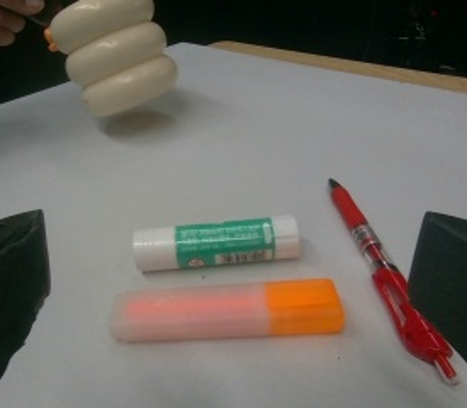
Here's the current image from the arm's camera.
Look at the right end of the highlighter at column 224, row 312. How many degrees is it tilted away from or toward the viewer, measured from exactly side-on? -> 3 degrees toward
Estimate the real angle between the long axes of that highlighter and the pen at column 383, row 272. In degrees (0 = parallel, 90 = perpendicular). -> 88 degrees
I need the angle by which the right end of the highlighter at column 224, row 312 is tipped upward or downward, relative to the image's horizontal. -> 3 degrees up
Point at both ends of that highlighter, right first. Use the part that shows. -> column 342, row 305 and column 111, row 319
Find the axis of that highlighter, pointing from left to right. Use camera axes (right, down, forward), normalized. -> [1.00, -0.09, 0.00]
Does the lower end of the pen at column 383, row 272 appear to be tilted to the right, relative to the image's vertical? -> yes
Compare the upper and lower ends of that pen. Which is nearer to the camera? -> lower
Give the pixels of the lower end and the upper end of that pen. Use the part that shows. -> column 446, row 386 and column 332, row 178
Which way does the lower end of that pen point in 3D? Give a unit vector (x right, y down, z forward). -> [0.09, 0.61, -0.79]
